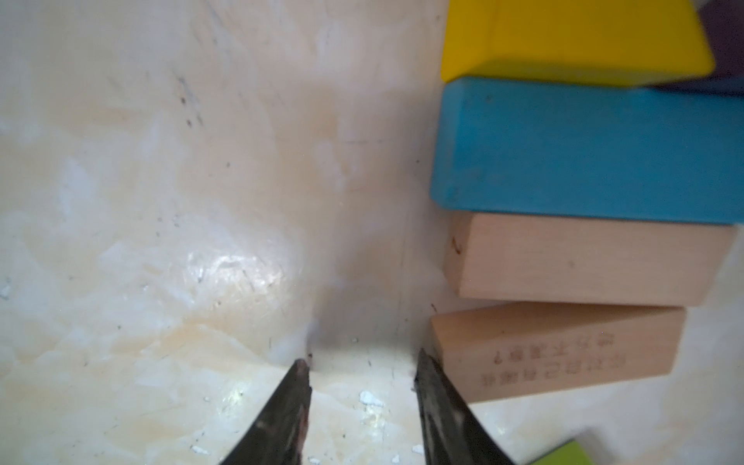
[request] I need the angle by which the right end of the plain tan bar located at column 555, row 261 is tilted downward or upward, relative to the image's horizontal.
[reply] 2 degrees down.
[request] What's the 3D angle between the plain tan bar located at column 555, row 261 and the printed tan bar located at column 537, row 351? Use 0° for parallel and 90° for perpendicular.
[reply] 8 degrees.
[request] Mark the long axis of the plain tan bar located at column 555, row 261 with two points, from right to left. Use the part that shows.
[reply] column 742, row 267 and column 444, row 258
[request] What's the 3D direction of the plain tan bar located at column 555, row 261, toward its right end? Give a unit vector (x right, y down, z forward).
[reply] [1.00, 0.03, 0.07]
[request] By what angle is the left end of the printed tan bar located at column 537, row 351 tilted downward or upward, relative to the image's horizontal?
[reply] 5 degrees down.
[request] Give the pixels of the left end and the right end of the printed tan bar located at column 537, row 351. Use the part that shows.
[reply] column 426, row 360 and column 702, row 338
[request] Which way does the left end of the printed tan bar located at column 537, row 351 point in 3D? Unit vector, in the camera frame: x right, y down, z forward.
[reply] [-1.00, 0.08, 0.00]
